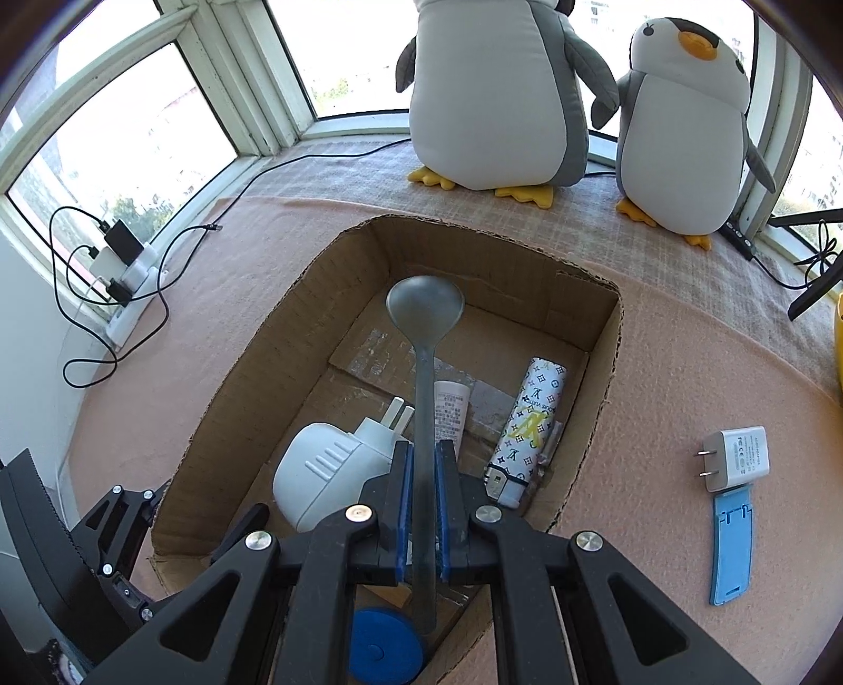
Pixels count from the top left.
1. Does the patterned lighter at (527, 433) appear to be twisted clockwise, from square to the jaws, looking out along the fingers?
Yes.
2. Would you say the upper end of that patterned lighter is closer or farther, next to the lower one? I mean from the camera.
Farther.
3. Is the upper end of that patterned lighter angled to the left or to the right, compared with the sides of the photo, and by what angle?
Right by 22°.
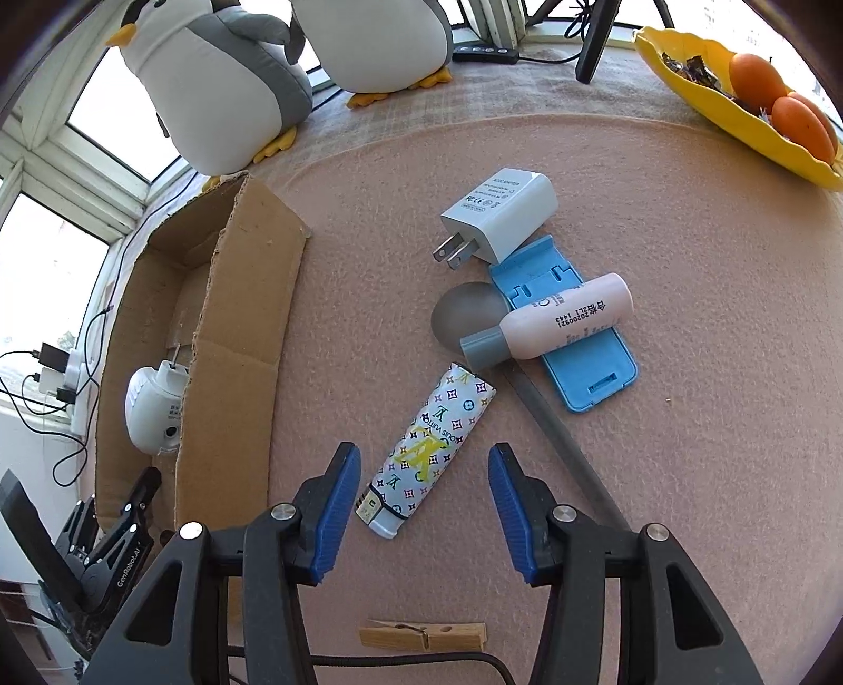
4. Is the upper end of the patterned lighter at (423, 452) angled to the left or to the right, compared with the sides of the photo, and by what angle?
Right by 36°.
